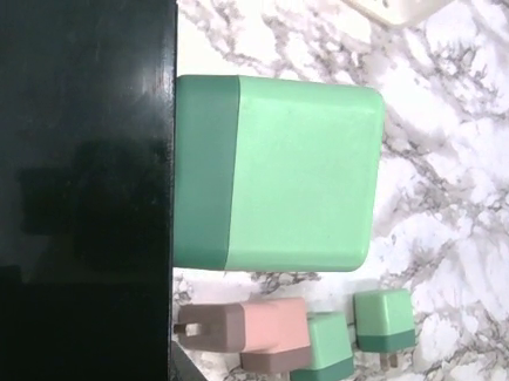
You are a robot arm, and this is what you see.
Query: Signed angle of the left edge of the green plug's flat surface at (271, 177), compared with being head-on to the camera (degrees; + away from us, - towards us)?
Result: -20
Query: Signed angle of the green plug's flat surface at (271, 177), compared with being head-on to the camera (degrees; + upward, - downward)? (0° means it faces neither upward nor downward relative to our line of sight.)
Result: 2
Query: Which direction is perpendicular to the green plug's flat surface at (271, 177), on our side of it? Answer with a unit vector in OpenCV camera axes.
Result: [0.31, 0.00, -0.95]
